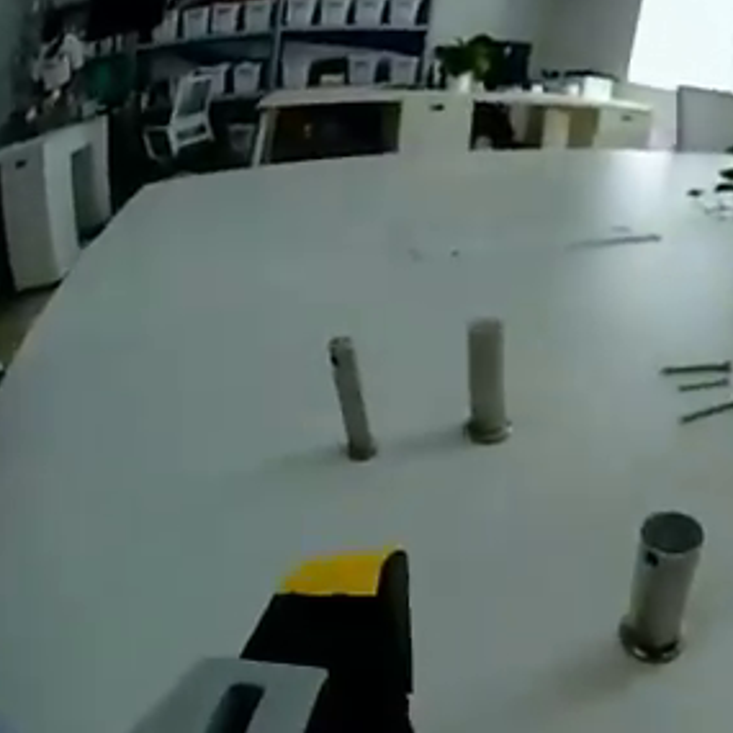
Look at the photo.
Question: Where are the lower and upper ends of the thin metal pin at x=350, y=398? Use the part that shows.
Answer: x=364, y=460 and x=339, y=337

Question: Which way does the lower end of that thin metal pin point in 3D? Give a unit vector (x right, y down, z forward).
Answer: [0.14, 0.86, 0.49]

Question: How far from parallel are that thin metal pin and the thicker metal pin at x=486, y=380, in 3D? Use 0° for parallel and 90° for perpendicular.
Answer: 1 degree

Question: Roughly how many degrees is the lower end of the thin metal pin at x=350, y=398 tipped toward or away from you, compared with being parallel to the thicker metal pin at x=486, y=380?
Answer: 0 degrees

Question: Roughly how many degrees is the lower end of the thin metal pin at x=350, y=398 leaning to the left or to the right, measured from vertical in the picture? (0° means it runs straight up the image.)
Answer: right by 11 degrees

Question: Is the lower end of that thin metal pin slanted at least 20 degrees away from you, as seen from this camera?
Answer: yes

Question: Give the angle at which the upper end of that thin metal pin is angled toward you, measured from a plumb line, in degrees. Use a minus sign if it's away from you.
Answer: -1

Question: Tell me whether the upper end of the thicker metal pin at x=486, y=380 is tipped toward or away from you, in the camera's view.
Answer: toward

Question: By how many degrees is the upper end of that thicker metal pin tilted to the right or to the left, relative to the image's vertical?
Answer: left by 2 degrees

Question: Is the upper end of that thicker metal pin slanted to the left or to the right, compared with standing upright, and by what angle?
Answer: 0 degrees

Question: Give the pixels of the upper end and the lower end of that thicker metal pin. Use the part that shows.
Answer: x=485, y=317 and x=489, y=443

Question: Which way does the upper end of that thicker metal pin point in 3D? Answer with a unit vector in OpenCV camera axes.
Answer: [-0.12, -0.86, -0.50]

